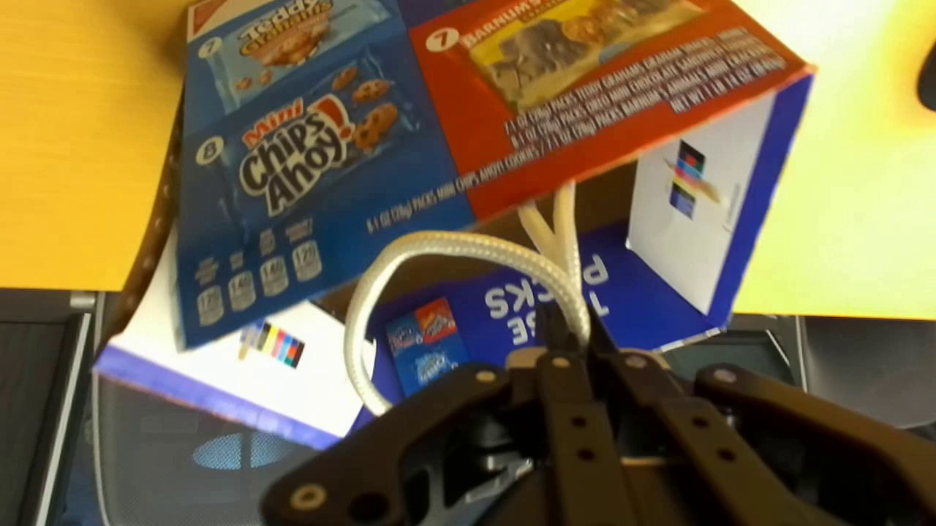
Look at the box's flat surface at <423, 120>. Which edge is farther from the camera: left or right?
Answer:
Left.
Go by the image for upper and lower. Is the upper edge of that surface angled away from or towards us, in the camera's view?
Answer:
Away.
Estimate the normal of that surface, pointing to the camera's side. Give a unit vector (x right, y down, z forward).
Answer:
(-0.30, -0.43, -0.85)
